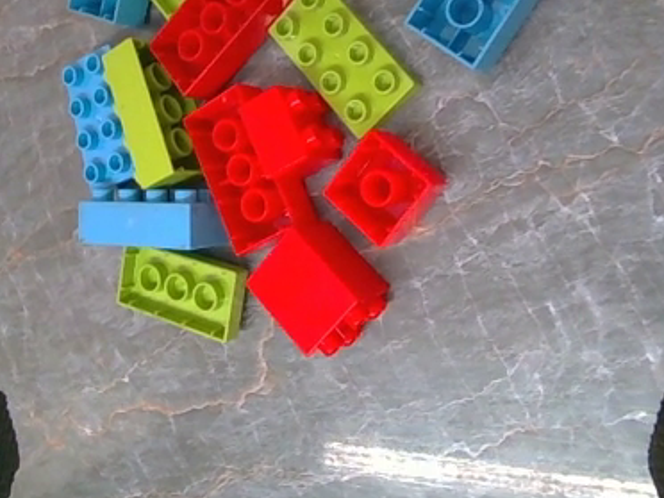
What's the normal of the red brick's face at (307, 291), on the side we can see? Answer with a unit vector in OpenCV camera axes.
[-0.45, 0.10, -0.89]
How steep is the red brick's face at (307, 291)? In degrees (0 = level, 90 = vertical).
1 deg
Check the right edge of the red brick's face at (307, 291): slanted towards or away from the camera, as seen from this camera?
towards the camera
